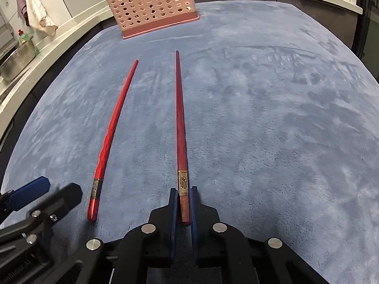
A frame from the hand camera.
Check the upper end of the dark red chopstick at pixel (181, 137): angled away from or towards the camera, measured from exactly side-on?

Away from the camera

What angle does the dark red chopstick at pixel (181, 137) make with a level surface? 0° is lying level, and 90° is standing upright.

1 deg

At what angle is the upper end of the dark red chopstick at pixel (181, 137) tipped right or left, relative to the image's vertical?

Left by 3 deg

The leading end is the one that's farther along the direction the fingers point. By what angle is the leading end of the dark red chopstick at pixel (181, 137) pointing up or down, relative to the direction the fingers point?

Up by 42 deg

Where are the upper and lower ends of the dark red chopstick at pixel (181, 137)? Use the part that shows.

(177, 50) and (185, 225)

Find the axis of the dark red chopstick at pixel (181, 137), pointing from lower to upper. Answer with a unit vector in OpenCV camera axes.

(-0.06, -0.81, 0.58)

